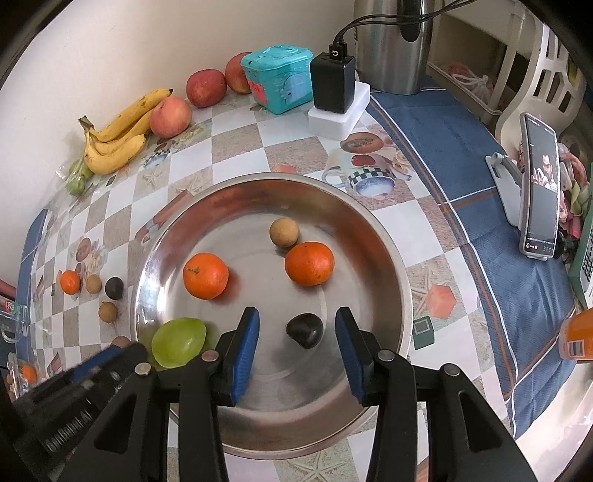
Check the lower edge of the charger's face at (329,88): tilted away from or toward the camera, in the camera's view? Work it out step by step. Normal (right, down, forward): x=-0.40, y=0.86, z=-0.31
Result: away
